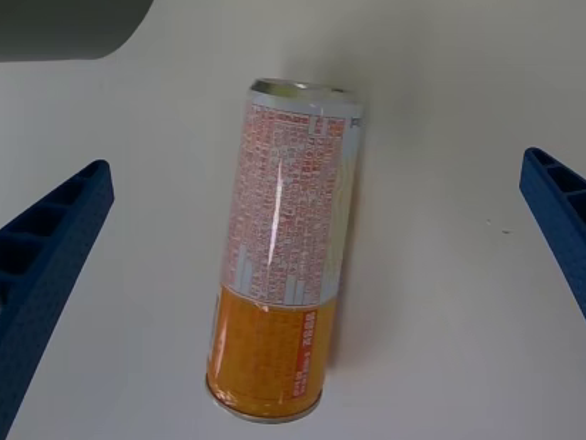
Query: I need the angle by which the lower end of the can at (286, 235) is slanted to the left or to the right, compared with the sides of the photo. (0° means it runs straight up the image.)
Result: 8 degrees left
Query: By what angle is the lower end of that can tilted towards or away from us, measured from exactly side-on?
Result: 18 degrees away
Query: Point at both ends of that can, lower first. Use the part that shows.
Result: (261, 421) and (306, 83)
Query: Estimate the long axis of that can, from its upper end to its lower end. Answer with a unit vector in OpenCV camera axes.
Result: (-0.13, 0.96, 0.26)
